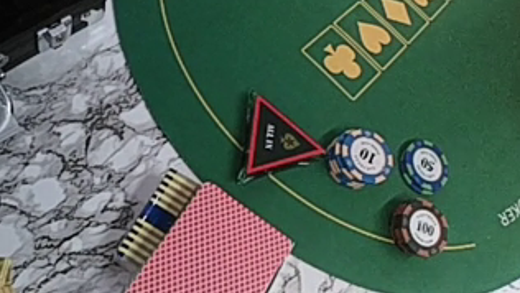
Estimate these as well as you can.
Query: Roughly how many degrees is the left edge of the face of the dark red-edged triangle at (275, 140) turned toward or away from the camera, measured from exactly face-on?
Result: 20 deg toward the camera
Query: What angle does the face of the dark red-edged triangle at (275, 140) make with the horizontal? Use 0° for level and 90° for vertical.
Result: 1 deg
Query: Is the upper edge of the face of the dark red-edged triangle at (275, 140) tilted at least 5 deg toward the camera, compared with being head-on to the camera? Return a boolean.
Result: False
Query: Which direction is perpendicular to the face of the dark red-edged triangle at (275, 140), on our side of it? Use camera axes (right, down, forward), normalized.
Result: (0.29, -0.40, -0.87)
